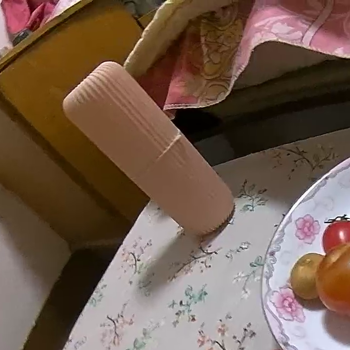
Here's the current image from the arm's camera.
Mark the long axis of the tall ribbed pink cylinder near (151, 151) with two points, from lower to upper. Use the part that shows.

(221, 227) and (84, 78)

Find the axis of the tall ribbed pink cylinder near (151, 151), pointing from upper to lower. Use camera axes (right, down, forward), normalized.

[0.63, 0.69, 0.35]

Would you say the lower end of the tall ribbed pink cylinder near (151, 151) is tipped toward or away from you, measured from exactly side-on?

Away.

